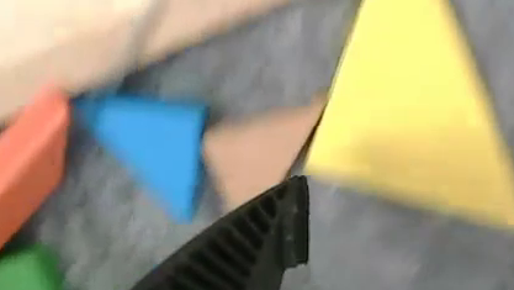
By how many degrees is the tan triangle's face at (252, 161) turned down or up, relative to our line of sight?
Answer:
26 degrees down
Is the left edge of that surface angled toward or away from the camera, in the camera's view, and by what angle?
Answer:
3 degrees away
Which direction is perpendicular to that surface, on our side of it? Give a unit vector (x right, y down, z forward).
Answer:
[-0.04, 0.42, -0.91]
